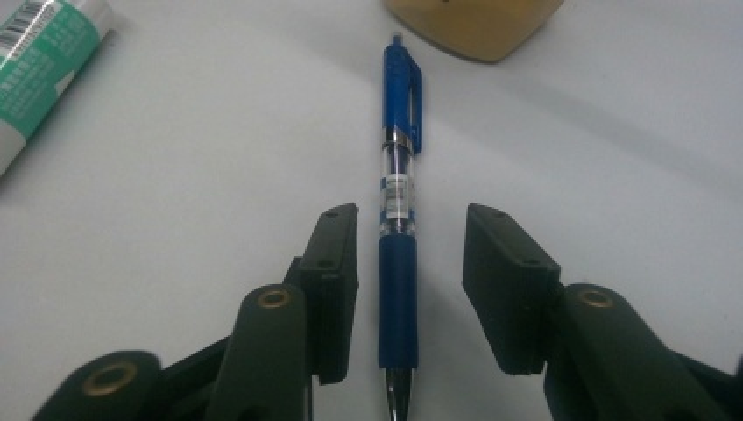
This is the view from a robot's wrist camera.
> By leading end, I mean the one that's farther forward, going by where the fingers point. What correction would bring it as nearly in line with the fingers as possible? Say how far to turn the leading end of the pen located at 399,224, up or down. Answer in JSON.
{"turn": "down", "degrees": 45}
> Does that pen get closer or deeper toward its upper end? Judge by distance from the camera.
deeper
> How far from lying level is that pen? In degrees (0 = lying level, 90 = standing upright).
0°
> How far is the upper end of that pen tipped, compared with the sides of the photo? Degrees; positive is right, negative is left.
1
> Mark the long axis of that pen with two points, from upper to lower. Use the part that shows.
403,34 and 394,420
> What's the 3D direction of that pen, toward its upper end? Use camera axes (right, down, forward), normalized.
[0.05, -0.89, 0.46]
